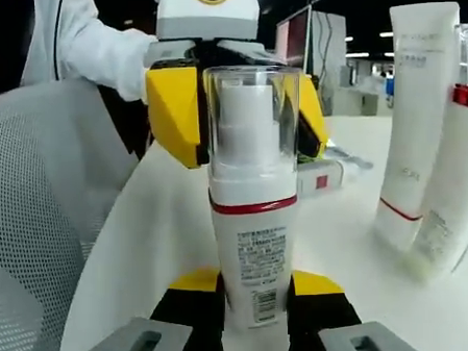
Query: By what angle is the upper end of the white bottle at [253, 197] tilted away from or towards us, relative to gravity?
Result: 7° away from us
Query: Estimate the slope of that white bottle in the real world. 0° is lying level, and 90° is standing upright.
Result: 83°
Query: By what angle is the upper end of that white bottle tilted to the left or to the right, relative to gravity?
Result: 1° to the left
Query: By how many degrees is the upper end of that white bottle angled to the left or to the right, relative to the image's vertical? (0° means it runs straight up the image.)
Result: 4° to the left
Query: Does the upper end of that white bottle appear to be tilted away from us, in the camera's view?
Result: no
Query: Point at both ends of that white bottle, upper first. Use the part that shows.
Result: [246, 66] and [262, 327]
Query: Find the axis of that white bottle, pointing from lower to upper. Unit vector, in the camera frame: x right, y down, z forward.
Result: x=-0.08, y=-0.95, z=-0.31
